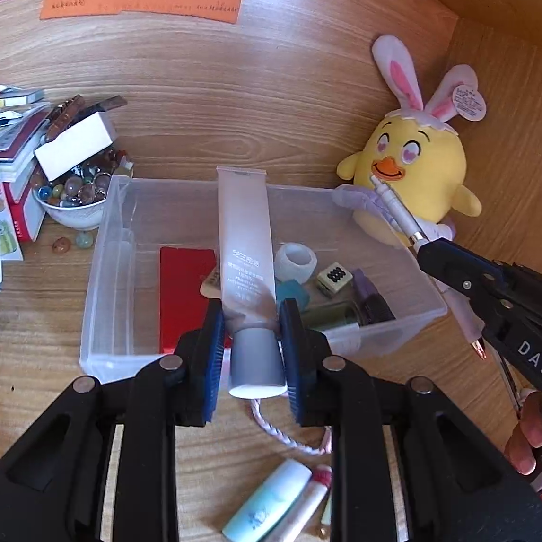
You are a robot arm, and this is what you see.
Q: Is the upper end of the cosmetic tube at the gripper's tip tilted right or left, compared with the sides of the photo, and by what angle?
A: 4° left.
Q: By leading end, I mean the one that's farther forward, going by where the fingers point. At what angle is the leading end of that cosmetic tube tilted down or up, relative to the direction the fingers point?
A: 32° up.
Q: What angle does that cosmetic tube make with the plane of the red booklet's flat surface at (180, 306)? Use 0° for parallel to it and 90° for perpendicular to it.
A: 20°.
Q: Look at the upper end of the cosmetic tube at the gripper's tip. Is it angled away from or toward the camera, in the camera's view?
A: Away.
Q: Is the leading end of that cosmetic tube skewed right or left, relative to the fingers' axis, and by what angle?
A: 4° left.
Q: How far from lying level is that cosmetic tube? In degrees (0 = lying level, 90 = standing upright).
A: 5°.
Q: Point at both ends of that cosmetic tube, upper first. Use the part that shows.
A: (241, 165) and (258, 399)
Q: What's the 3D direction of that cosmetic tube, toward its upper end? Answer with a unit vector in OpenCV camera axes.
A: (-0.11, -0.81, 0.58)
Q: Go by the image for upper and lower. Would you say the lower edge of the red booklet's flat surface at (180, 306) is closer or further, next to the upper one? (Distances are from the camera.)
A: Closer.
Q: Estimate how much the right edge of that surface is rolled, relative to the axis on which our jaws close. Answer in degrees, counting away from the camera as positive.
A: 7
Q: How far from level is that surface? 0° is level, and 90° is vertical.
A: 16°.
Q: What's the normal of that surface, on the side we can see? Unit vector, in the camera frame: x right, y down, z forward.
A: (0.16, -0.83, -0.54)
